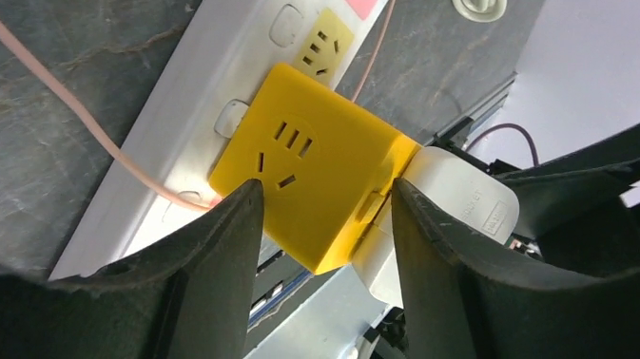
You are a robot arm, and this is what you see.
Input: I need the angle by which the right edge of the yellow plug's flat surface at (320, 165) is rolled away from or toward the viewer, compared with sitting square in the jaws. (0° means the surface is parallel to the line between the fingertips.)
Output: 22° toward.
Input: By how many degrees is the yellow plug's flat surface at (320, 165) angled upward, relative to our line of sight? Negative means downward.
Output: 3
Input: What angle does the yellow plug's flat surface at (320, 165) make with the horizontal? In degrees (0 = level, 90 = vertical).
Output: 85°.
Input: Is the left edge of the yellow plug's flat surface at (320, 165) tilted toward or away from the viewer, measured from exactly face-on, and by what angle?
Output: 23° away.
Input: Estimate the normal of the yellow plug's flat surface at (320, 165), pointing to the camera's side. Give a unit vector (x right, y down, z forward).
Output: (-0.39, -0.01, -0.92)
